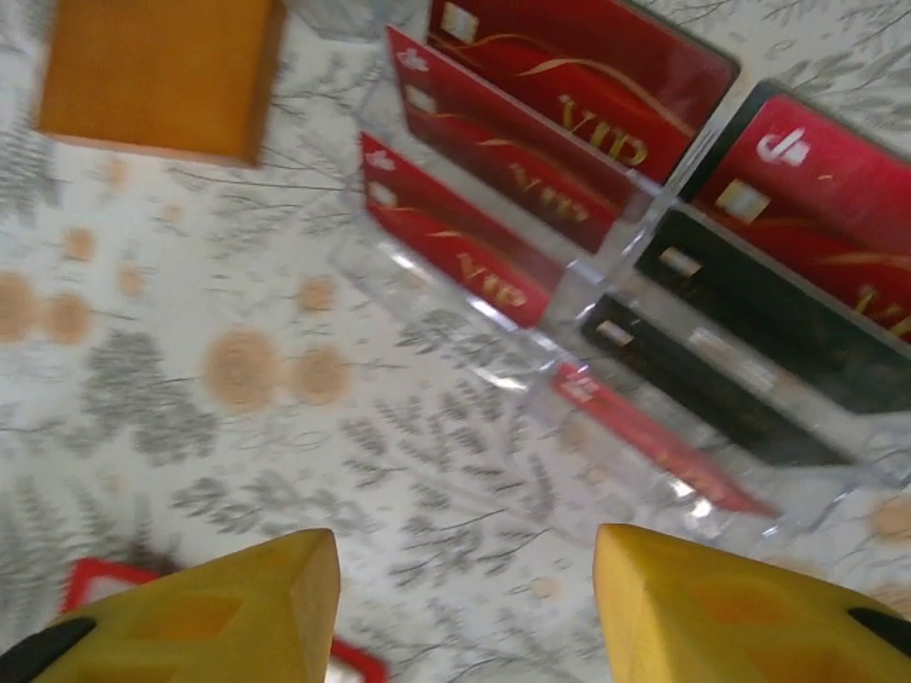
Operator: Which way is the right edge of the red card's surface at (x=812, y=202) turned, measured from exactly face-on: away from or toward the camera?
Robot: Toward.
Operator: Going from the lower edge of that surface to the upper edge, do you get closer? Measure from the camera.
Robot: Yes.
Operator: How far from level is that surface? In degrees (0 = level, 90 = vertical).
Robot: 57 deg.
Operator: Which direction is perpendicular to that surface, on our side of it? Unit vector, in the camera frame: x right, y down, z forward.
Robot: (-0.57, 0.68, -0.46)
